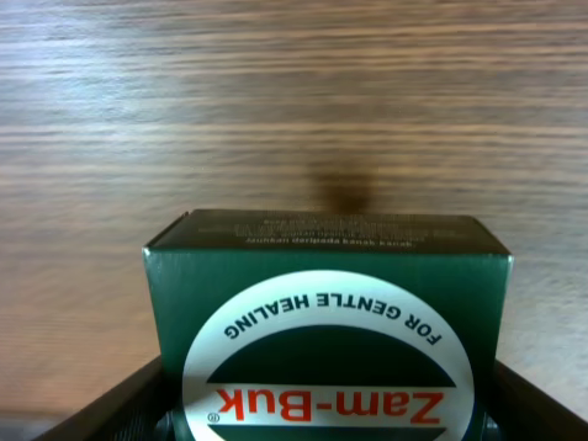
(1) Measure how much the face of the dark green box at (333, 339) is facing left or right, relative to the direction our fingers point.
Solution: 1° left.
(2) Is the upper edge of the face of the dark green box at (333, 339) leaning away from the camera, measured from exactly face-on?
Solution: No.
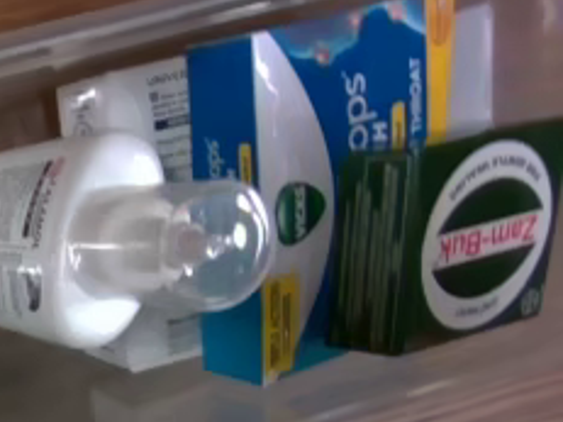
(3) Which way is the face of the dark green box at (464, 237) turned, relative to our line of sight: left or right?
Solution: Right.
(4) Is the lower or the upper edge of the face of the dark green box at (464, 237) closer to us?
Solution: Upper.
